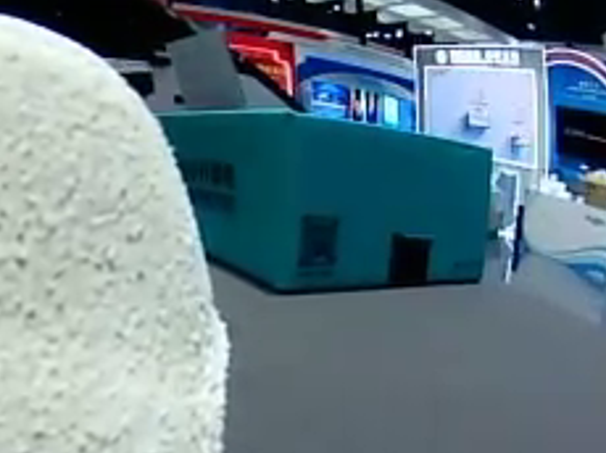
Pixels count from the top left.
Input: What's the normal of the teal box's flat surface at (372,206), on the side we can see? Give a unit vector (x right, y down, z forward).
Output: x=0.60, y=0.19, z=-0.78
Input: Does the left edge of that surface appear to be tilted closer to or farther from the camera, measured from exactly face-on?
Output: closer
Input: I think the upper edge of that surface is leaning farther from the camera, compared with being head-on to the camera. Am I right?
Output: no
